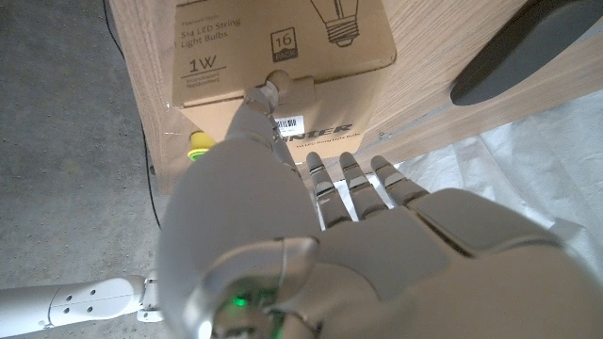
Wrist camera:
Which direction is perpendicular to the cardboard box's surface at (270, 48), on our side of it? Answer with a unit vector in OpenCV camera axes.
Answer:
(-0.09, -0.24, -0.97)
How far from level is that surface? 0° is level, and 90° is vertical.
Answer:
90°
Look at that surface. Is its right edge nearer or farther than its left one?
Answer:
nearer
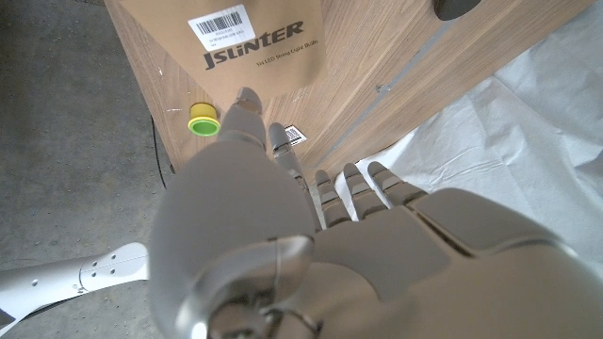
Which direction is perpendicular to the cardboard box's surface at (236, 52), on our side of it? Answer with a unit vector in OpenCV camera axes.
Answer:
(0.18, 0.93, -0.31)
